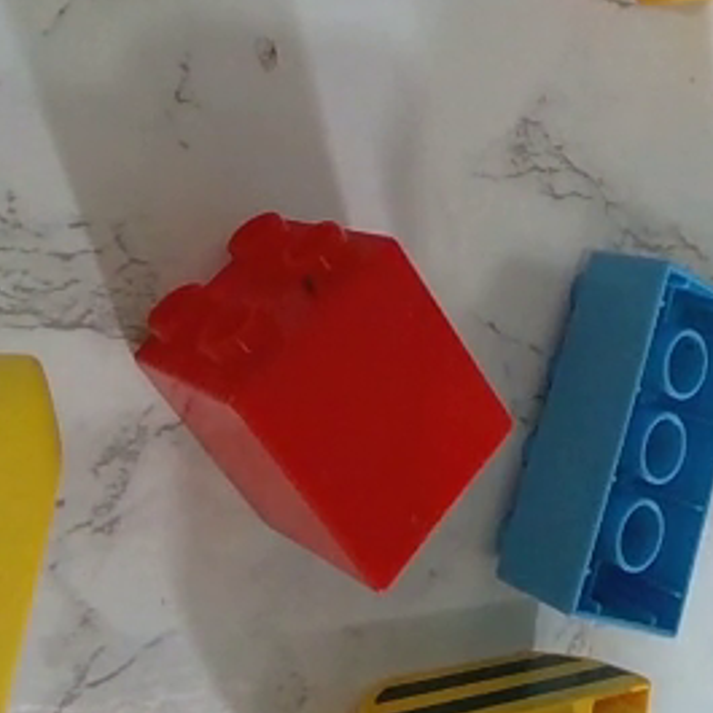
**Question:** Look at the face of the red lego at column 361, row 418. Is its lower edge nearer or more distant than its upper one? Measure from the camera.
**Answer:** more distant

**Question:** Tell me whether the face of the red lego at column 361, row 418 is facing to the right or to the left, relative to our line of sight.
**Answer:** right

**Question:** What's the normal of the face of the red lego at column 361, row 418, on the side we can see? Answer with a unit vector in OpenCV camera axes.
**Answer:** (0.57, 0.18, -0.80)

